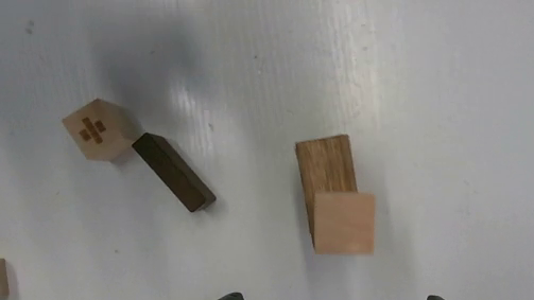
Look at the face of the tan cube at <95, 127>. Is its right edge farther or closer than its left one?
Closer
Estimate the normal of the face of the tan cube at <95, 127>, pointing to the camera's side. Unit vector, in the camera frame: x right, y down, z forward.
x=-0.13, y=-0.06, z=-0.99
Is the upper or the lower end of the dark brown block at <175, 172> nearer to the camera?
Lower
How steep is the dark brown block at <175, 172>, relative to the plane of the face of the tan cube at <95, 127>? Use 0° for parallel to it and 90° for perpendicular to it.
0 deg
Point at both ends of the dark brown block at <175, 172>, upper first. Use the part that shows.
<143, 135> and <205, 207>
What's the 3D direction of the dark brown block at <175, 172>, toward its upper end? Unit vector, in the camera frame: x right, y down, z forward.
x=-0.62, y=-0.77, z=0.13
